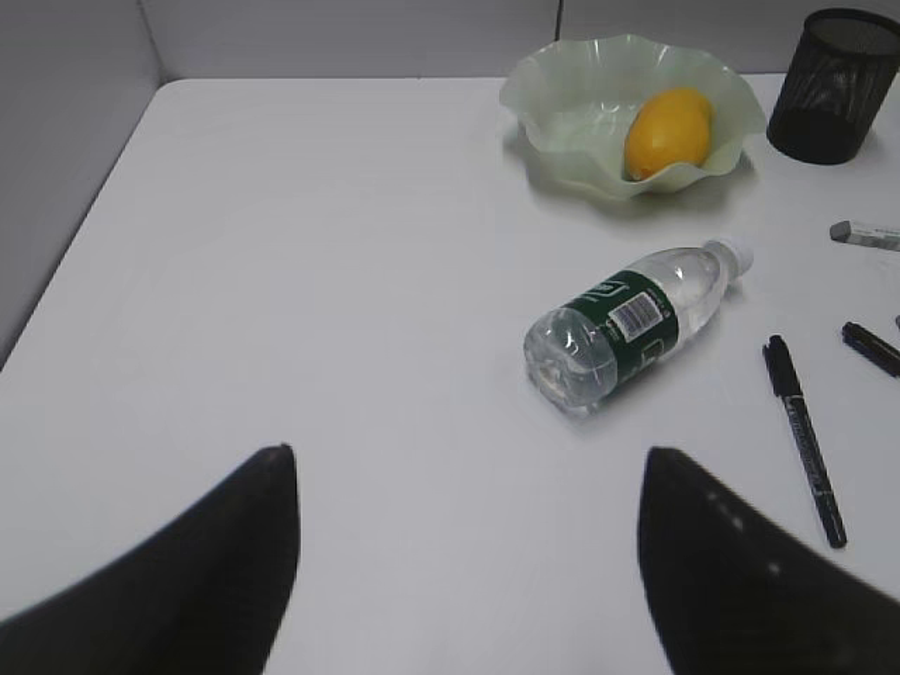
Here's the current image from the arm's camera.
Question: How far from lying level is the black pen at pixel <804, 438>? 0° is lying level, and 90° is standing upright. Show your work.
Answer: Ends: upper <771, 336>; lower <840, 547>
Axis, lower to upper (right, down, forward): x=0.06, y=-0.77, z=0.63
Up: x=0.00, y=-0.65, z=-0.76
Result: 1 degree.

